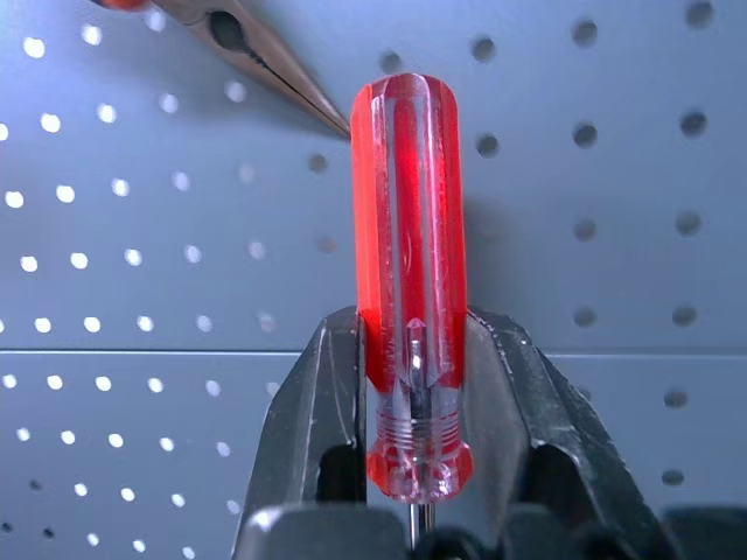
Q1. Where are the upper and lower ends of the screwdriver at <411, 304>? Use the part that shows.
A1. <400, 74> and <422, 545>

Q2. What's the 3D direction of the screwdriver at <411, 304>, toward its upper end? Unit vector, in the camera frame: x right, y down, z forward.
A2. x=-0.05, y=-1.00, z=-0.05

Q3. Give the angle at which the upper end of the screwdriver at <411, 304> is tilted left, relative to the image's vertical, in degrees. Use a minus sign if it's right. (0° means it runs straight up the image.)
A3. 3

